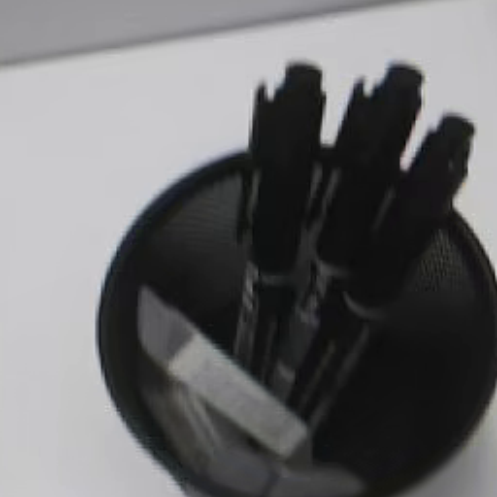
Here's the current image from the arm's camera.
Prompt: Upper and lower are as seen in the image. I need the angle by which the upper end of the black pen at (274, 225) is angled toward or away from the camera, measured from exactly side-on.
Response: 33° toward

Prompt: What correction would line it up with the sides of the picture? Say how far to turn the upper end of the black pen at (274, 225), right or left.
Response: turn it 7° left

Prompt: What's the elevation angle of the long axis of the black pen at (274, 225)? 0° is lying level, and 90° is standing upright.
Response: 55°

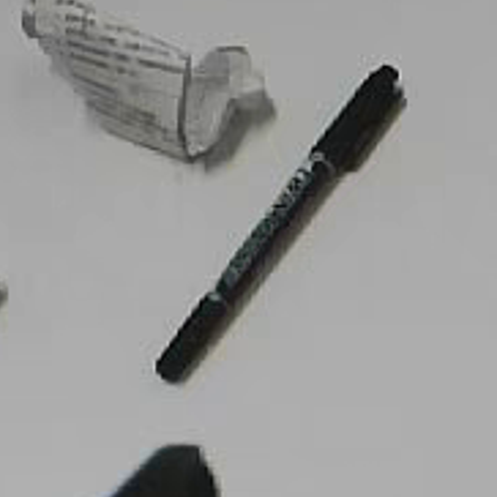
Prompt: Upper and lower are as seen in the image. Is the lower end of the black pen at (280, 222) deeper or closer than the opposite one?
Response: closer

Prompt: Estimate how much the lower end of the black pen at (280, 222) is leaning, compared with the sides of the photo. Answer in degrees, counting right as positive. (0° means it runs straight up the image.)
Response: -38

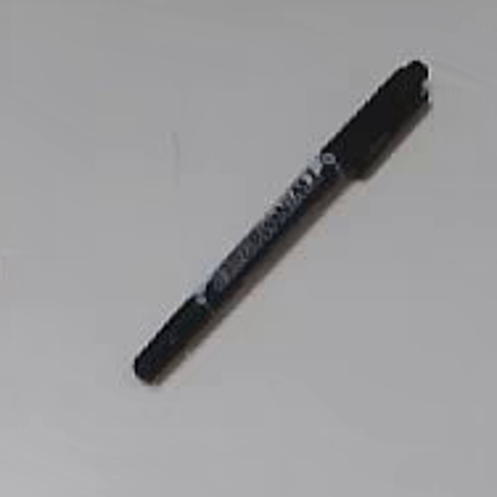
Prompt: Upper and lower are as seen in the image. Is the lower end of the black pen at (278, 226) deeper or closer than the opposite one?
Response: closer

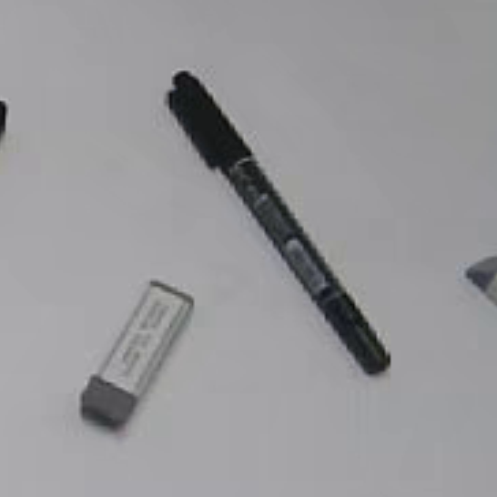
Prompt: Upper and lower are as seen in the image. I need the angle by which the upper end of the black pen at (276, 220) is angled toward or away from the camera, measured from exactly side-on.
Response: 28° away

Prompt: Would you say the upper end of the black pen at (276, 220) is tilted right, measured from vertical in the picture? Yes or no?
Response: no

